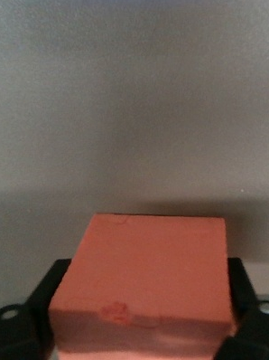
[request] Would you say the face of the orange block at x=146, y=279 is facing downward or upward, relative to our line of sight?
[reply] up
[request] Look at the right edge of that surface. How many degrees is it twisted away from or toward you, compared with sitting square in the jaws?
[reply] away by 1 degree
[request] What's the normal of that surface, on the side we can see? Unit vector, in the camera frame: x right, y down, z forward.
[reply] [-0.05, -0.86, -0.51]
